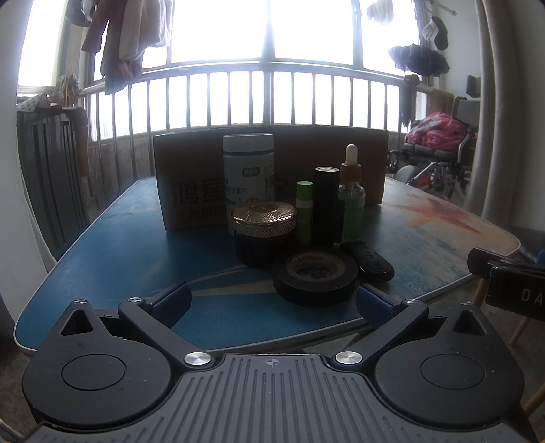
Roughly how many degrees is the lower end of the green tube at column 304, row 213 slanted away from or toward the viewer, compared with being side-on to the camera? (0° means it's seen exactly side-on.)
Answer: 10 degrees away from the viewer.
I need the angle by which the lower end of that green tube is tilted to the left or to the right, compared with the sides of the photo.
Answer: 1 degree to the left.
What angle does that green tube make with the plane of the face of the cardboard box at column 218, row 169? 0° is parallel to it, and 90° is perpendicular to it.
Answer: 10 degrees.
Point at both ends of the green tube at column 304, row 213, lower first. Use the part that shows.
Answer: column 303, row 246 and column 304, row 181
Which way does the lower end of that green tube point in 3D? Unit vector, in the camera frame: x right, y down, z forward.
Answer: (0.01, 0.98, 0.20)
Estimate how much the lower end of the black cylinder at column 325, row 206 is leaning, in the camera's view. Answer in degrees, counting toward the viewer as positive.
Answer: -14
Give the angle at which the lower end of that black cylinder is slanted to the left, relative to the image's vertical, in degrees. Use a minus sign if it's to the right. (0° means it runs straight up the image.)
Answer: 4
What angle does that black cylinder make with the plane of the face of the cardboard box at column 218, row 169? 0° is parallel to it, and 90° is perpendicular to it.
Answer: 4 degrees.
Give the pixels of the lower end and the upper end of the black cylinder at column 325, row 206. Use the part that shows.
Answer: column 322, row 246 and column 327, row 166
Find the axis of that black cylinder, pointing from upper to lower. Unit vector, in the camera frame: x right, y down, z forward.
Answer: (-0.01, 0.95, 0.30)
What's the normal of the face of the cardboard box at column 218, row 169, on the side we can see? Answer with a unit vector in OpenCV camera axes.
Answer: (0.27, 0.35, -0.90)
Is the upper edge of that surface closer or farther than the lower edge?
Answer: Closer.
